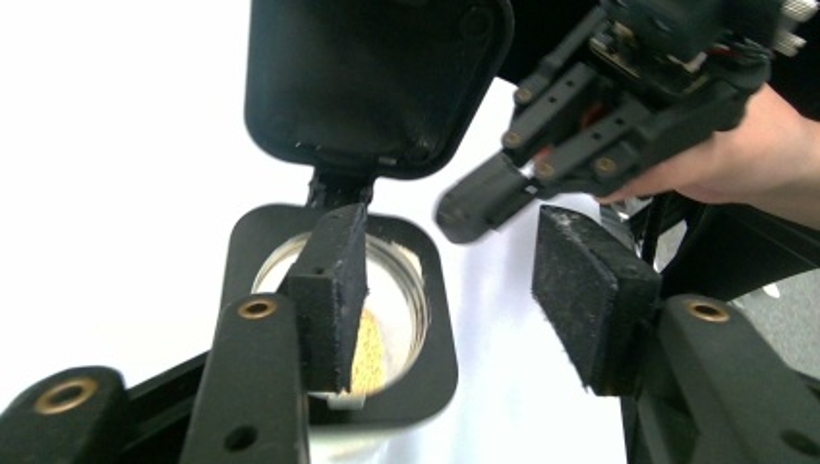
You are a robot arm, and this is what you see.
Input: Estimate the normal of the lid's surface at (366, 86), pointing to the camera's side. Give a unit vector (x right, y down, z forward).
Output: (0.11, 0.77, -0.63)
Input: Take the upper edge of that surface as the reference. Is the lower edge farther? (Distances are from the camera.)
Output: Yep
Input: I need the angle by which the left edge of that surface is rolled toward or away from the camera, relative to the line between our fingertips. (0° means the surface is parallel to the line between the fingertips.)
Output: Toward the camera by 6°
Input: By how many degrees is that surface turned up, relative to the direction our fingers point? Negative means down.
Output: -33
